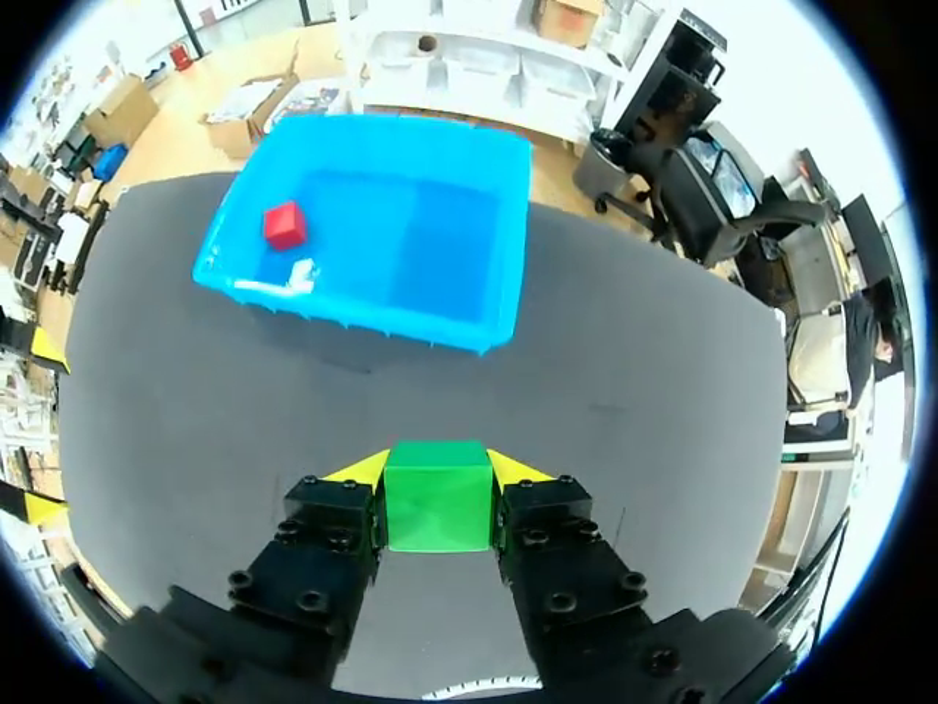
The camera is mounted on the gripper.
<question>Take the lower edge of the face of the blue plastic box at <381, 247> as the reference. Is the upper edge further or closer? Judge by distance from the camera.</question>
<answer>Further</answer>
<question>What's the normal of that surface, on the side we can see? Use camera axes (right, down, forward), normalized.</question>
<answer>(0.12, -0.16, -0.98)</answer>
